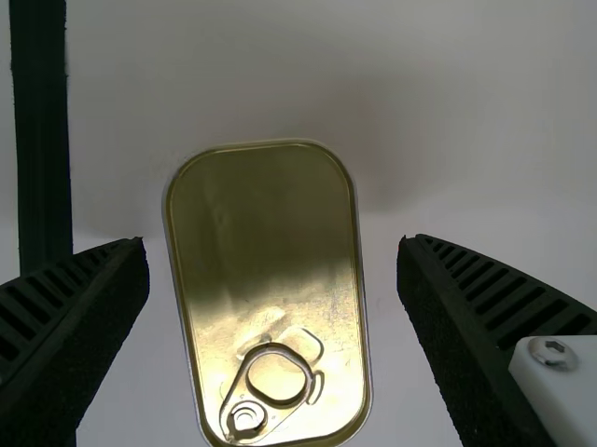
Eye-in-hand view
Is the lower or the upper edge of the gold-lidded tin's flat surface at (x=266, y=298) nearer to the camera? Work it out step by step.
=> Normal (right, down, forward): x=0.10, y=0.15, z=-0.98
Result: upper
